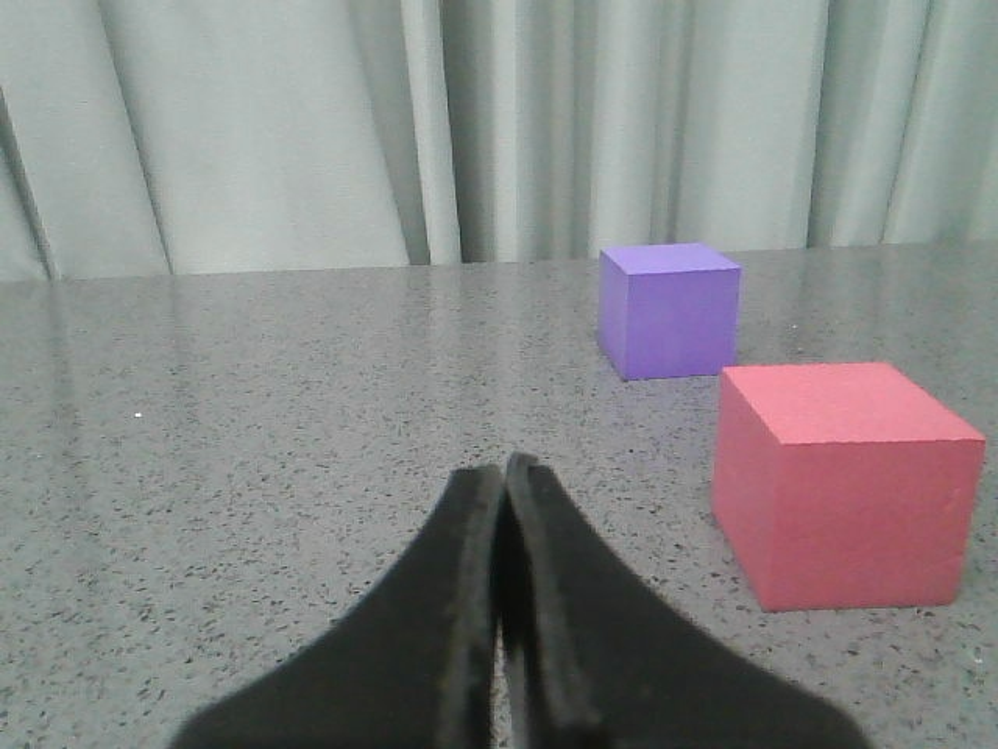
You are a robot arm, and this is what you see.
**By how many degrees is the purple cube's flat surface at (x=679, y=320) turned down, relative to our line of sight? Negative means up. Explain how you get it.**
Normal (right, down, forward): x=0.10, y=0.40, z=-0.91
Result: 20

